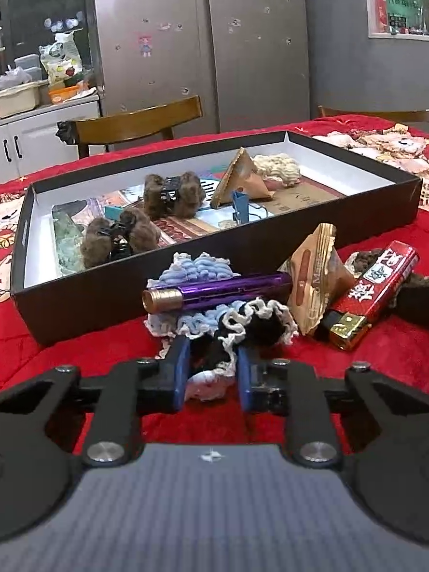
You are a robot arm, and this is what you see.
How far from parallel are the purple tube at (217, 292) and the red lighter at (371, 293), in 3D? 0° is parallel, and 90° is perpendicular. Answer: 31°.
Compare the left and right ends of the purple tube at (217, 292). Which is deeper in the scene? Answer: Right.
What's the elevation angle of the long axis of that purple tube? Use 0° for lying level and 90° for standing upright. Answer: 12°.
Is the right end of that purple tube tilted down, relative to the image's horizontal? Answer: No.
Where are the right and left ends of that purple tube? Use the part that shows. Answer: (291, 280) and (143, 304)
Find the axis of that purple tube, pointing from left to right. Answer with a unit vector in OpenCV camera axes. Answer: [0.90, -0.13, 0.41]
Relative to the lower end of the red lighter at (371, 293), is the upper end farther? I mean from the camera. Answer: Yes.
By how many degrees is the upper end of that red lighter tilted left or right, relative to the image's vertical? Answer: Right by 38°.
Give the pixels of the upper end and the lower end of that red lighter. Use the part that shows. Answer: (408, 243) and (331, 342)
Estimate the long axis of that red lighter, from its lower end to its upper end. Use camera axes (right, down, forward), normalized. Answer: [0.72, -0.62, 0.30]
